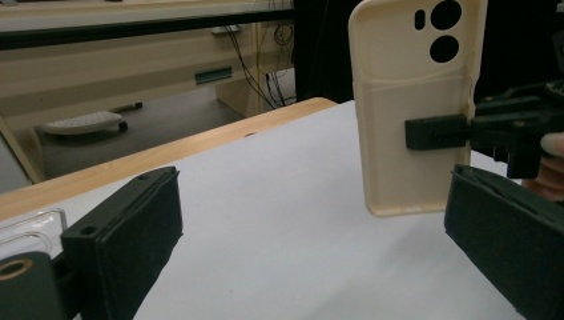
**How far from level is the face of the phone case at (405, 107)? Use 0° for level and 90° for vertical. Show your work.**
Normal (right, down, forward): (-0.13, 0.44, -0.89)
Up: (0.00, -0.83, -0.55)
Result: 83°.

